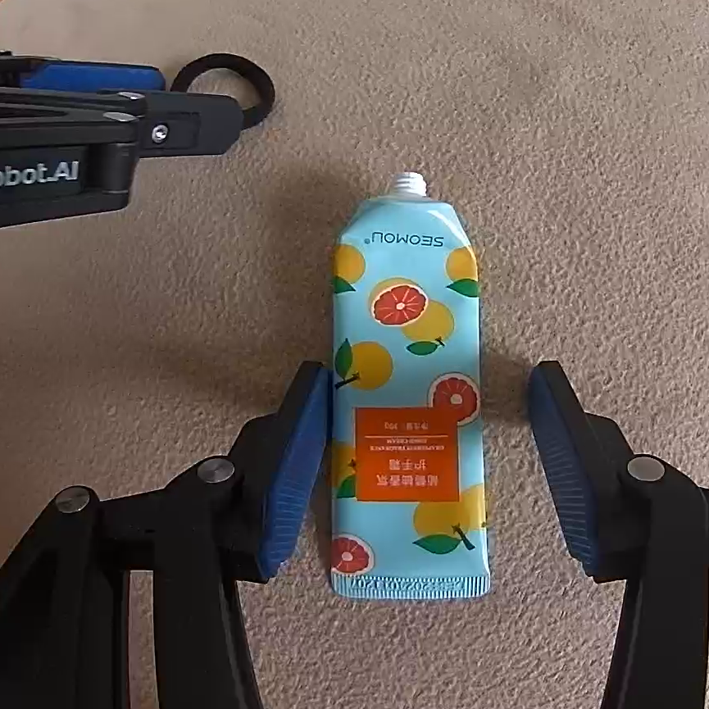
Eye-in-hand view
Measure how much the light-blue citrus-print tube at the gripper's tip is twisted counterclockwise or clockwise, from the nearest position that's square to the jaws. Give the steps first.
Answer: Ends: upper <398, 173>; lower <418, 600>
Axis, lower to upper (right, down, forward): x=-0.03, y=-1.00, z=0.05
Fingers: x=0.14, y=-0.46, z=0.88
Result: 3° CCW.
